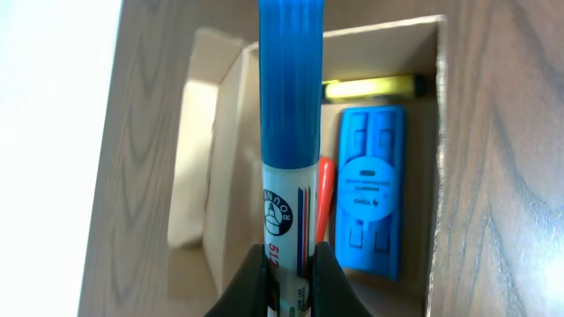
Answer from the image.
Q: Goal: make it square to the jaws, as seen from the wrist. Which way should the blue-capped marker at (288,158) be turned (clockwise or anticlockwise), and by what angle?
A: turn it clockwise by 1 degree
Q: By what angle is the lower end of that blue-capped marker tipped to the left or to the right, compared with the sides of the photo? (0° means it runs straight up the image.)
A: 0 degrees
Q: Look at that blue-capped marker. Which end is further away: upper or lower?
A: lower
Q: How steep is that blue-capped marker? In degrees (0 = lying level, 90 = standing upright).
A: 20 degrees
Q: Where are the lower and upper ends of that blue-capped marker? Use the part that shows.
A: (289,315) and (287,0)
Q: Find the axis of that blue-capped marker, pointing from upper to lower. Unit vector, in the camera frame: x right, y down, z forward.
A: x=0.01, y=0.97, z=0.26
